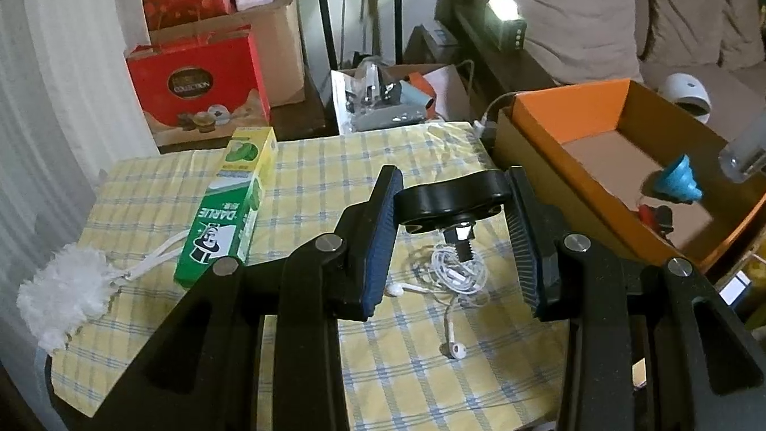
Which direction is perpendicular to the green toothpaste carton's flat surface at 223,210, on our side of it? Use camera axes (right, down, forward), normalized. (-0.07, -0.62, -0.78)
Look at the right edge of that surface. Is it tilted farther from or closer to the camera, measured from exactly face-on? closer
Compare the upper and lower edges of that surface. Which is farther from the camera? upper
